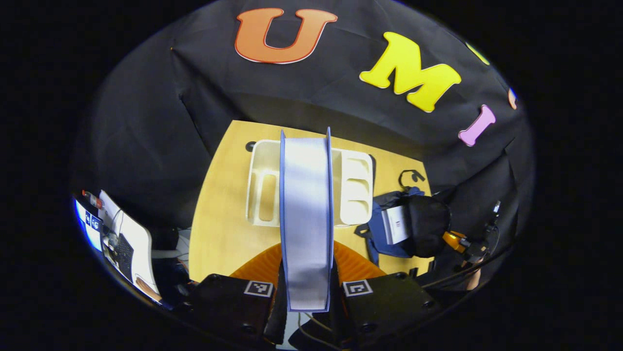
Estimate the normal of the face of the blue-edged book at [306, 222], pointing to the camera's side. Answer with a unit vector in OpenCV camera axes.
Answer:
x=0.02, y=-0.21, z=-0.98
